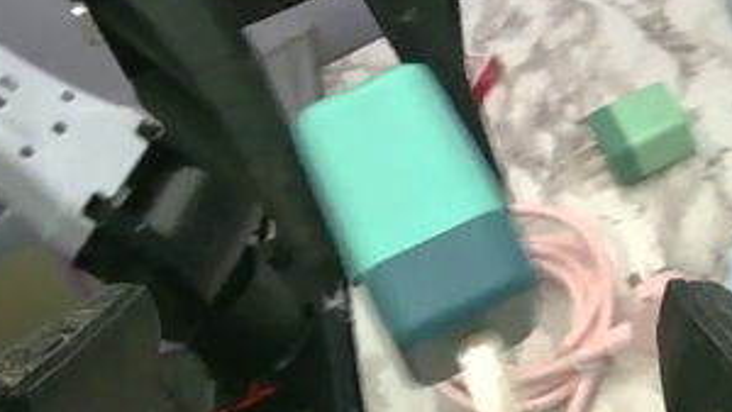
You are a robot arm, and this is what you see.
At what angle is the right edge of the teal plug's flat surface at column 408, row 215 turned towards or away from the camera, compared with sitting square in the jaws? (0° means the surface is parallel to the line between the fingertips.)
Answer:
5° towards the camera
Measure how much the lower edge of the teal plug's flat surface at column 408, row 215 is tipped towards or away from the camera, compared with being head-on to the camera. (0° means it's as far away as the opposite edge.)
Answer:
21° towards the camera
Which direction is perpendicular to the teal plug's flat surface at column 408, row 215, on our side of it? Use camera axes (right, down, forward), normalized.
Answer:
(-0.15, -0.36, -0.92)
